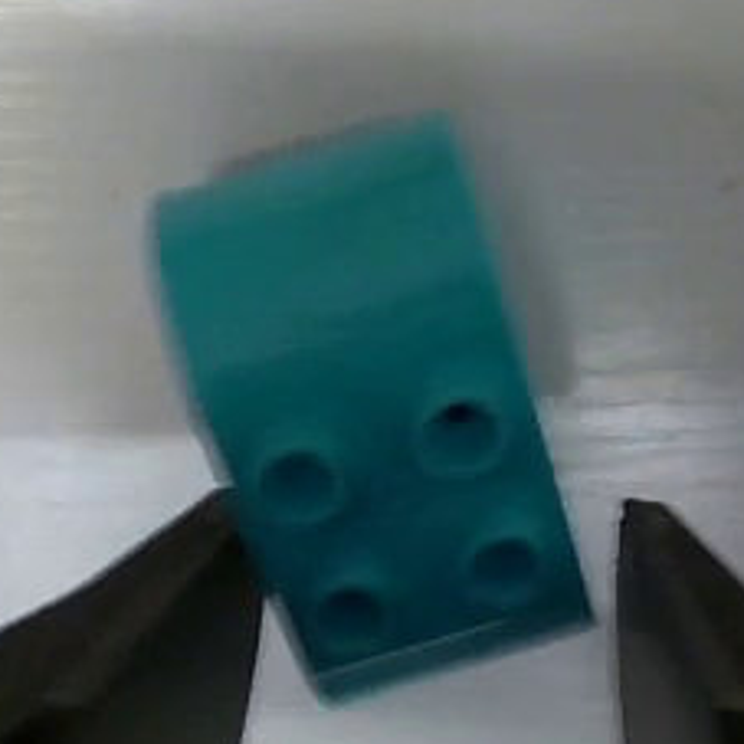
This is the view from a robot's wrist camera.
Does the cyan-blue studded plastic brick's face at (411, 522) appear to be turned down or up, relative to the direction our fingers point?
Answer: Up
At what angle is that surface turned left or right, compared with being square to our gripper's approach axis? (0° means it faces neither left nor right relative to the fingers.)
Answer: Right by 9 deg
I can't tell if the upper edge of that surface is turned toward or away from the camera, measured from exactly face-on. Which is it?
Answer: Toward
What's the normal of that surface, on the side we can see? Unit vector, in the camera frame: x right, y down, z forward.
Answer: x=0.06, y=0.35, z=-0.93
